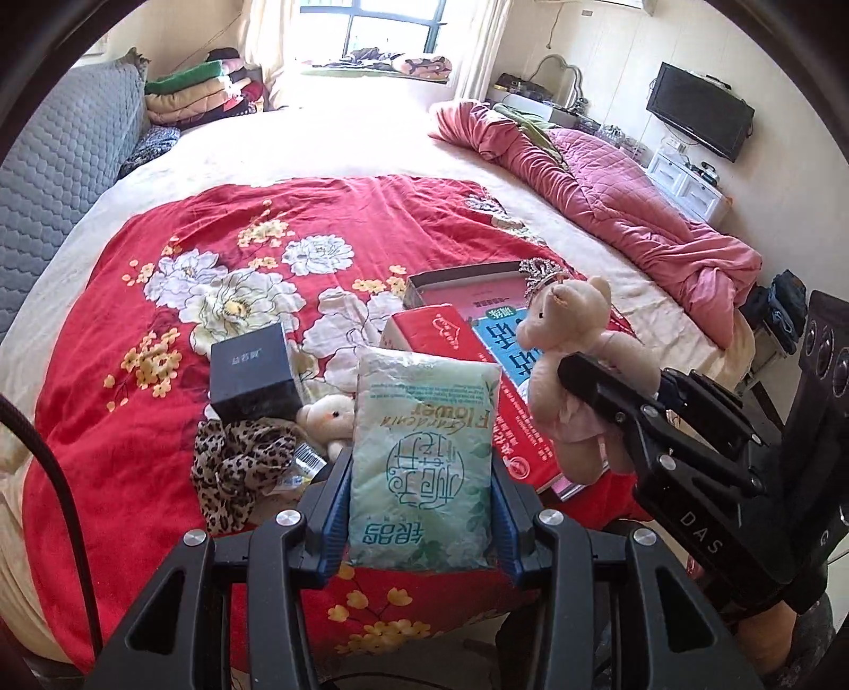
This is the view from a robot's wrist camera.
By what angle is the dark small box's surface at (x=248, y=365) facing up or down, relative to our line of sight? up by 43°
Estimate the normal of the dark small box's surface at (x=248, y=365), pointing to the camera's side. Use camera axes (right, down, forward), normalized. (0.07, -0.69, -0.72)
